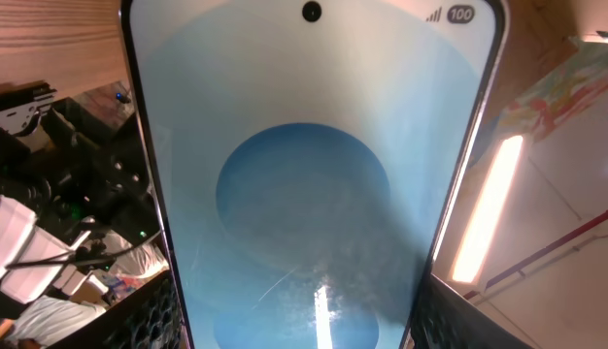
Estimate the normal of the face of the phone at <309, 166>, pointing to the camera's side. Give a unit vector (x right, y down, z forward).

x=-0.01, y=0.45, z=-0.89

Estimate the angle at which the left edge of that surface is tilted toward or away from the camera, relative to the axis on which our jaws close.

away by 1 deg

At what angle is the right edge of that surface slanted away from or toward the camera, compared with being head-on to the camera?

0 deg

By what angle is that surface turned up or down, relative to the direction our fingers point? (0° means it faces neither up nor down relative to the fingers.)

down by 1 deg

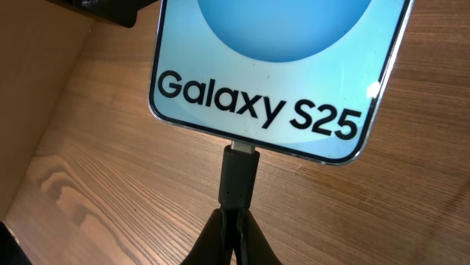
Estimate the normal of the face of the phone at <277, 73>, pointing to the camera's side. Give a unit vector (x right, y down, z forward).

x=-0.22, y=0.10, z=-0.97

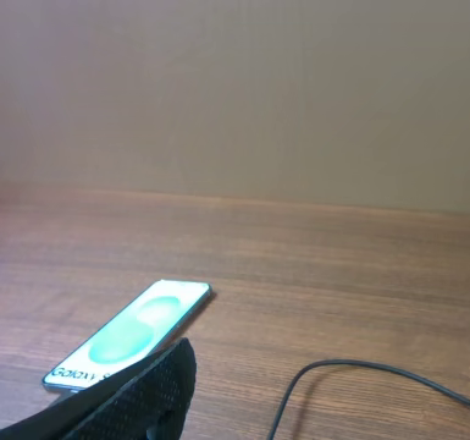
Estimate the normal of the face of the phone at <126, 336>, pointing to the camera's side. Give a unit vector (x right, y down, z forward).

x=-0.16, y=-0.90, z=-0.39

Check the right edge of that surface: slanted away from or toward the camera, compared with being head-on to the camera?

toward

